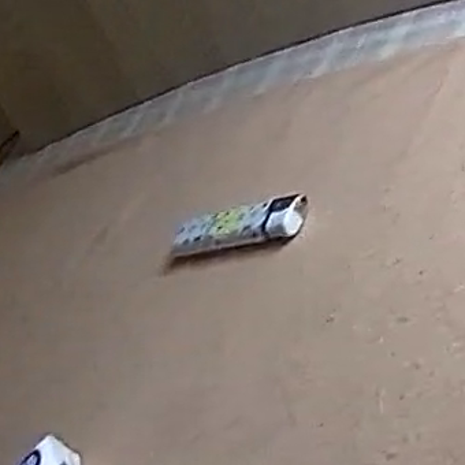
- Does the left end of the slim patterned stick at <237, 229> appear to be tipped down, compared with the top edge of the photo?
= yes
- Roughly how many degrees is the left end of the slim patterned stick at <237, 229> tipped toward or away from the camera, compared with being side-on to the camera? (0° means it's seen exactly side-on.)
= 44° away from the camera
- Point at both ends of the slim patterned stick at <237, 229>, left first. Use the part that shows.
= <166, 246> and <308, 213>
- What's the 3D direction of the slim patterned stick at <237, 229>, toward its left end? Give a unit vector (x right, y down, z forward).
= [-0.70, 0.14, 0.70]
